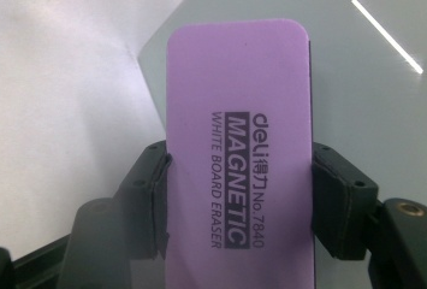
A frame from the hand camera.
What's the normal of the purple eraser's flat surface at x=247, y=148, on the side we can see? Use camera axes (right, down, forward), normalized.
[-0.12, -0.03, -0.99]
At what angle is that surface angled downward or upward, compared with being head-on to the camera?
up by 1 degree
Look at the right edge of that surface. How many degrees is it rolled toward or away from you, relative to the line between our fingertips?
toward by 7 degrees
